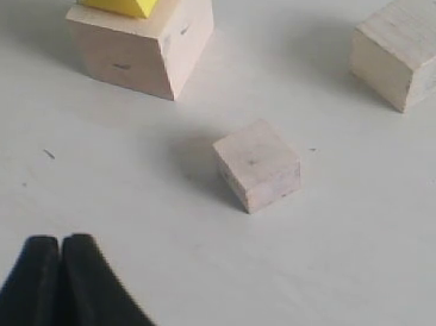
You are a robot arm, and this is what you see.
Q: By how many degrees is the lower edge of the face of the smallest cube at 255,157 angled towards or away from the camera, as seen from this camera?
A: 28 degrees towards the camera.
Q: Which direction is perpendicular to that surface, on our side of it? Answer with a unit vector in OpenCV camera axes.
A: [-0.10, -0.47, -0.88]
